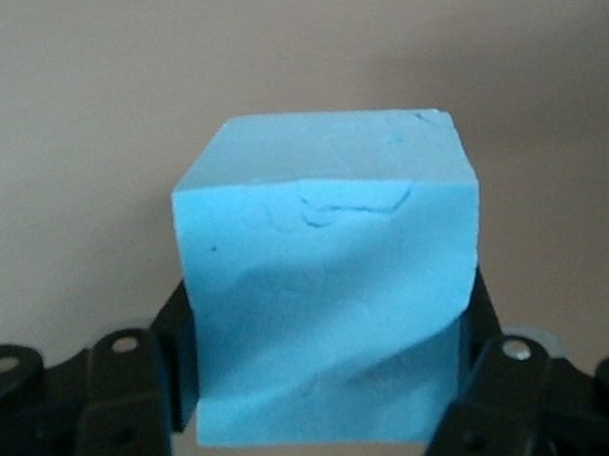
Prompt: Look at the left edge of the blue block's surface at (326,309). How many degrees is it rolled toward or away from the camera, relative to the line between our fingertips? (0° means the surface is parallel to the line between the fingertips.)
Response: 4° toward the camera

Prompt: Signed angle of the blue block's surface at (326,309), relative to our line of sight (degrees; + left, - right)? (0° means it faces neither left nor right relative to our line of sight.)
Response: 0

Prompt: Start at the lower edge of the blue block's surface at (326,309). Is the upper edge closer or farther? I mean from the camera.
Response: closer

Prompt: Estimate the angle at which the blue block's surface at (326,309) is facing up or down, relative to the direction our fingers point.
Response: 6° down

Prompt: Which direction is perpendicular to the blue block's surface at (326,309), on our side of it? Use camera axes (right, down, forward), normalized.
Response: x=-0.03, y=0.42, z=-0.91

